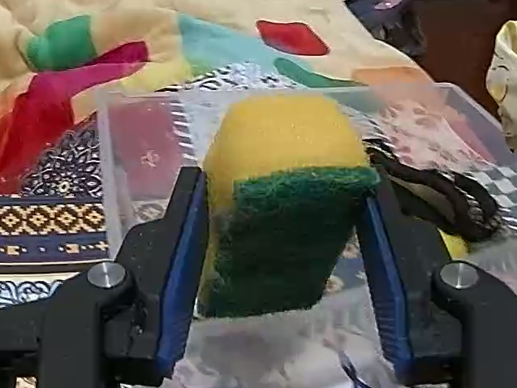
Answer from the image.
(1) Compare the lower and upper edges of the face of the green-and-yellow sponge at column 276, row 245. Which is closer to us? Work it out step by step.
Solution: Normal (right, down, forward): [0.14, 0.76, -0.64]
Result: The upper edge
